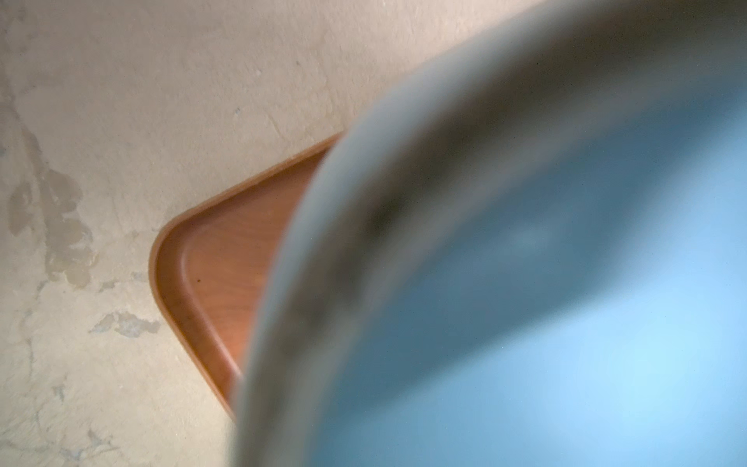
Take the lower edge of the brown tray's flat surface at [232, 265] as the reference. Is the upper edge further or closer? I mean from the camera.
Closer.

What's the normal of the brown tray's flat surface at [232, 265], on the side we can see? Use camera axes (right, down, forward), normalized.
x=0.01, y=0.31, z=-0.95

